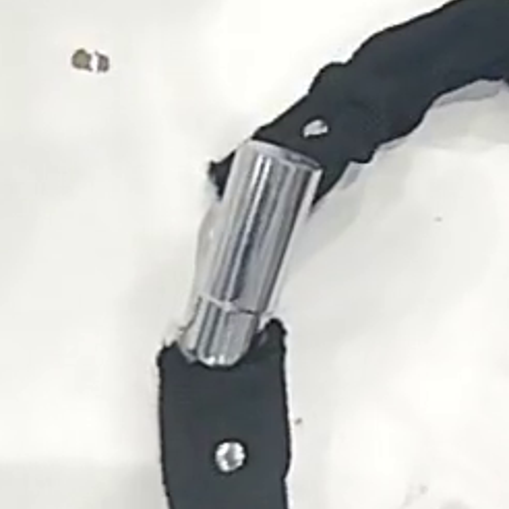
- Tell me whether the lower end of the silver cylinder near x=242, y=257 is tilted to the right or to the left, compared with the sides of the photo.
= left
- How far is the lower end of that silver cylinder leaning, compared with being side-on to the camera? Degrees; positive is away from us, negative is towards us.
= 5
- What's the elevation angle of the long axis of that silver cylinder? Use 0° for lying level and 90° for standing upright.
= 22 deg
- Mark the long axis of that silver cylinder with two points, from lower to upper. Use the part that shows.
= x=206, y=366 and x=279, y=146
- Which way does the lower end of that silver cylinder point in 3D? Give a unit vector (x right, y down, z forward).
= x=-0.32, y=0.94, z=0.08
